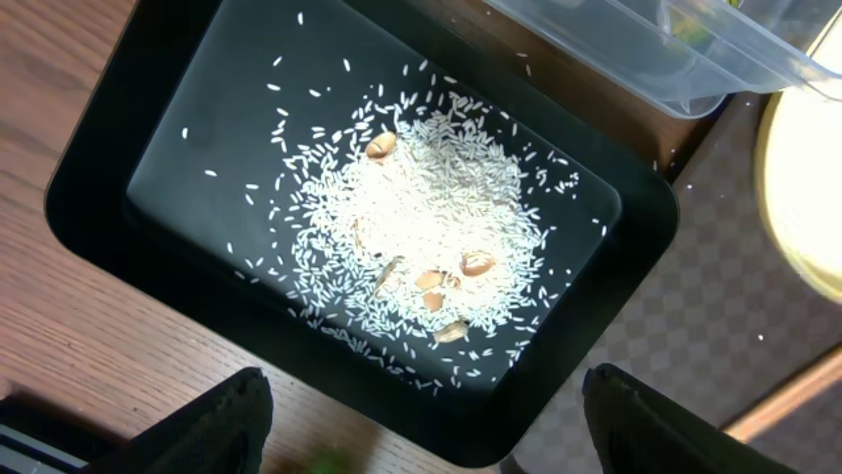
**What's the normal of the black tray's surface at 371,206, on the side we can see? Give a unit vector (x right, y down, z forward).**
x=0.00, y=0.20, z=-0.98

